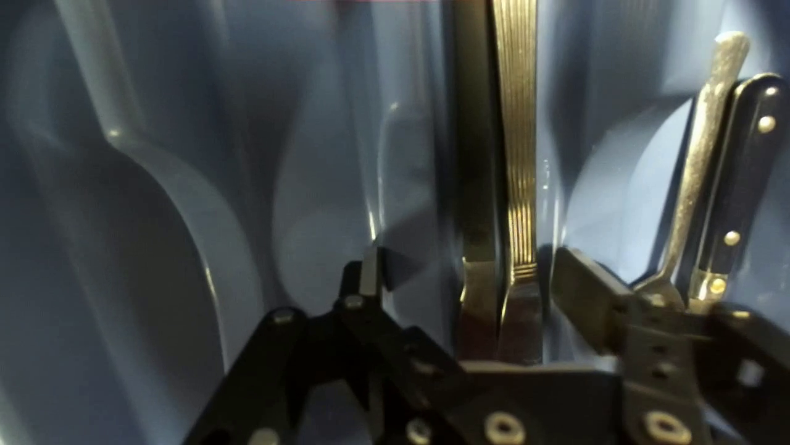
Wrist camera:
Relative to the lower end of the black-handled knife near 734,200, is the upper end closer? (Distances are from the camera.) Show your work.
Ends: upper 773,74; lower 698,313
Axis, lower to upper (right, down, forward): [0.02, -0.94, -0.34]
Result: yes

